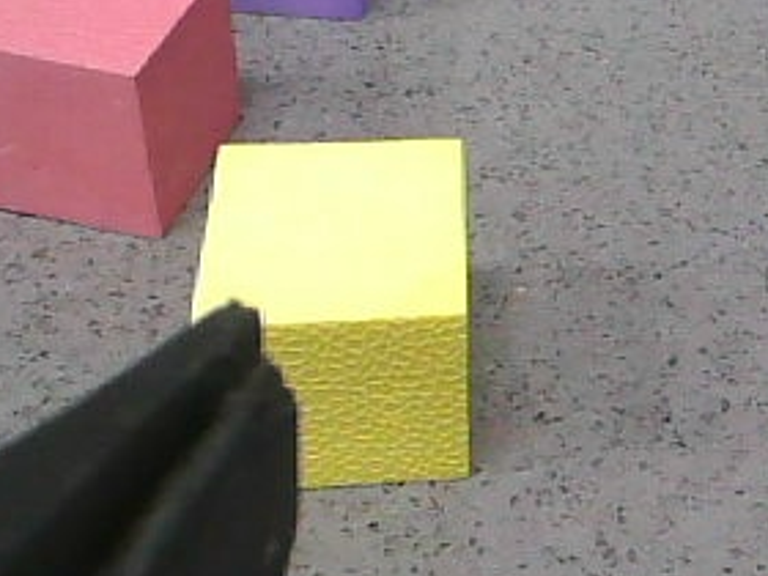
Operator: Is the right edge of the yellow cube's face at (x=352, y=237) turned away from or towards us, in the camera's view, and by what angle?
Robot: 6 degrees towards us
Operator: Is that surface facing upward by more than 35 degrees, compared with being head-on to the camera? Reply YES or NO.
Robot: YES
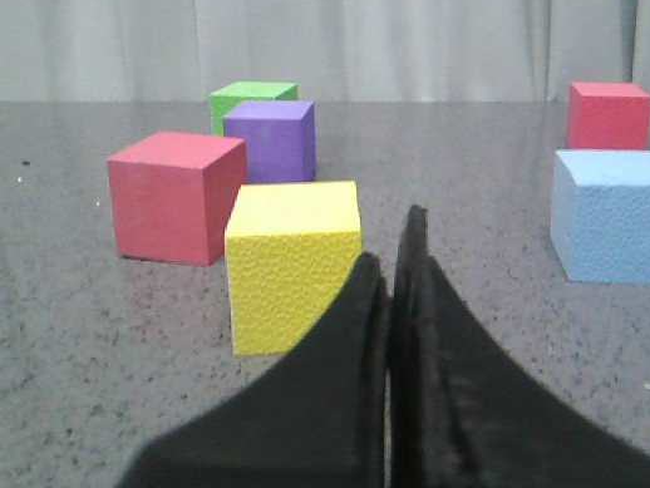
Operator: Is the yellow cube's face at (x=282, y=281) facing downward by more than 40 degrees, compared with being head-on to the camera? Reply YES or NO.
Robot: NO
